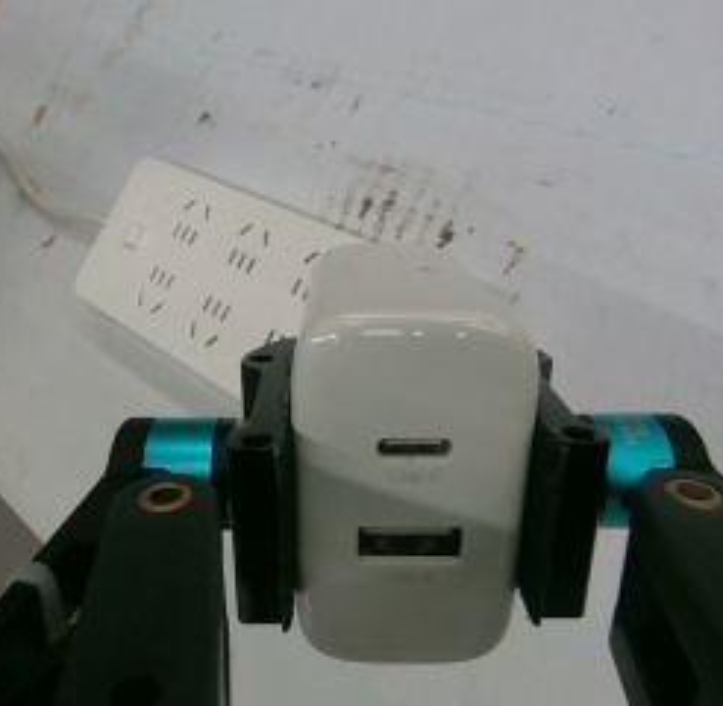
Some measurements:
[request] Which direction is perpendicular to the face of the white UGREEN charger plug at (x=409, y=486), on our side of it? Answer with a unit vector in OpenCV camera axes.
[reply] [0.04, 0.30, -0.95]
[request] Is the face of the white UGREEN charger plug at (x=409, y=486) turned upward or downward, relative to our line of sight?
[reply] downward
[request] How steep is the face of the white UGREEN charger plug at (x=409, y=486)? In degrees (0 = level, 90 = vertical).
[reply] 42 deg
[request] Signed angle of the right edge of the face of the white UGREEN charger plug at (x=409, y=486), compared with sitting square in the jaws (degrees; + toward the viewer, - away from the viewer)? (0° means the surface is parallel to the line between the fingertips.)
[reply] 1
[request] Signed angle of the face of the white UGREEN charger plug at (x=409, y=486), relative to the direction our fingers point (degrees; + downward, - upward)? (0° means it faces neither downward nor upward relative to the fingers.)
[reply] -1
